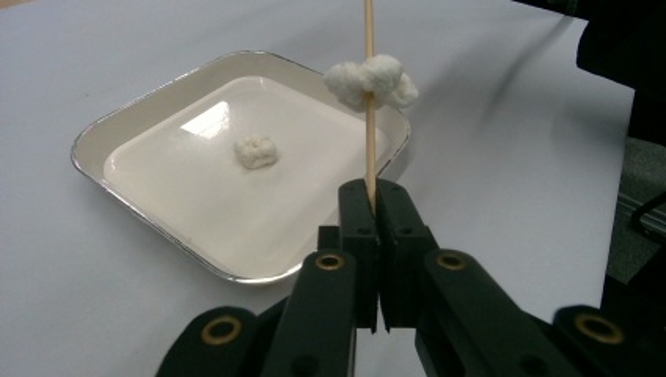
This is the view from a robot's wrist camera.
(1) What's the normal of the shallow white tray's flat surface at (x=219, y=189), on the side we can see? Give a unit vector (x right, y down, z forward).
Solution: x=0.07, y=-0.64, z=-0.76
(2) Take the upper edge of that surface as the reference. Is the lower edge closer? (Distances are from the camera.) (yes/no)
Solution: yes
